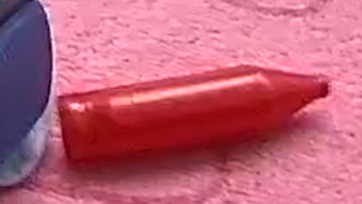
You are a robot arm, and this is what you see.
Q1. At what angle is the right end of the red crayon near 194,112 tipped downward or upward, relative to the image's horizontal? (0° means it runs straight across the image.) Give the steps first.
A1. Ends: right 328,88; left 60,134
Result: up by 10°

